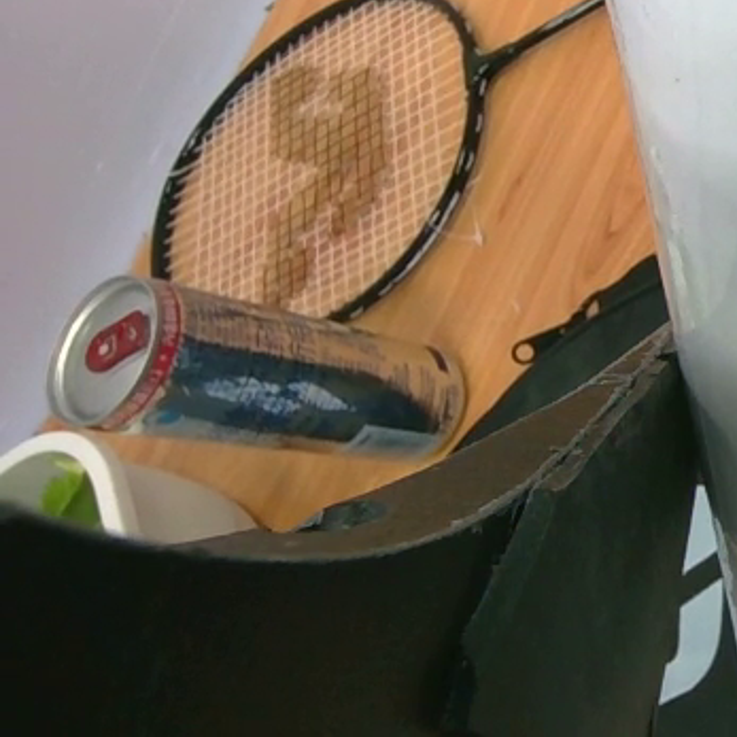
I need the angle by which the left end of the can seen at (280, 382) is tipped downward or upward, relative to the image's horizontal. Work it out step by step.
Ends: left (59, 342); right (461, 415)
Result: upward by 10°

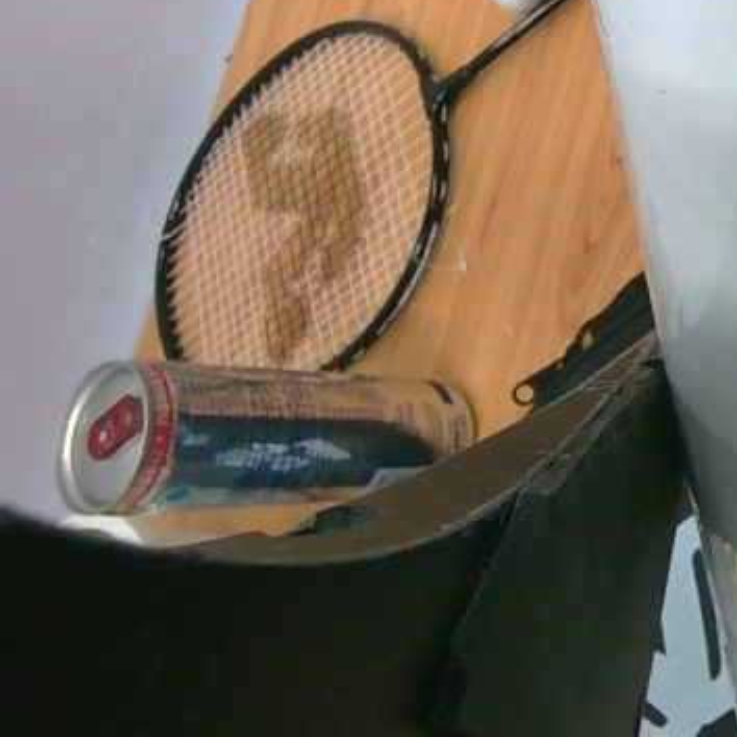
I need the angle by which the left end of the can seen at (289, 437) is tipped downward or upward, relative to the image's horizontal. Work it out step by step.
Ends: left (59, 450); right (474, 427)
Result: downward by 3°

